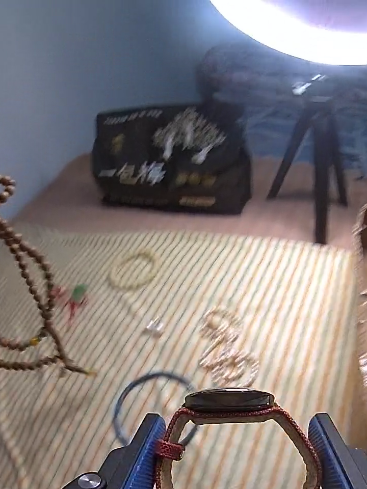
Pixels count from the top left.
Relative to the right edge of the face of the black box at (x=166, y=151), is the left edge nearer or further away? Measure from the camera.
Further away

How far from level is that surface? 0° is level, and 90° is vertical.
65 deg

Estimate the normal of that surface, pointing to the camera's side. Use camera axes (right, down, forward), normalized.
x=-0.43, y=0.19, z=-0.89

